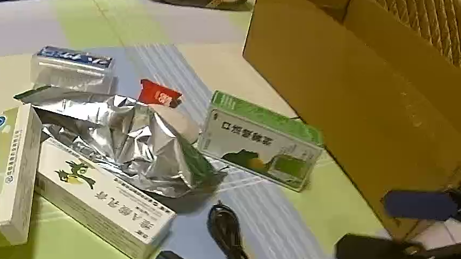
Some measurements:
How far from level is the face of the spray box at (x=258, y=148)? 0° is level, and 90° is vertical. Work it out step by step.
Normal (right, down, forward): x=-0.15, y=0.51, z=-0.85
Up: x=0.33, y=-0.75, z=-0.57
Result: 87 degrees
